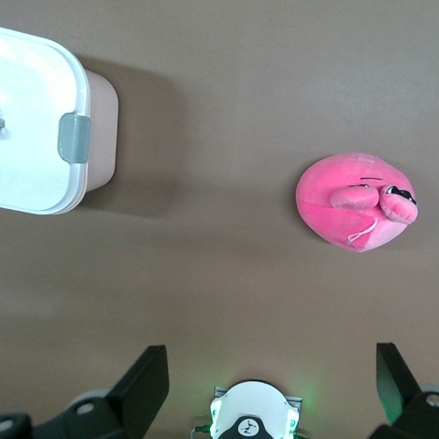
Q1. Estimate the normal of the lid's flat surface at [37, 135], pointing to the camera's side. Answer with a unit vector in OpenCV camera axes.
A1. [-0.20, 0.25, -0.95]

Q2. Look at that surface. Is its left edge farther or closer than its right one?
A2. farther

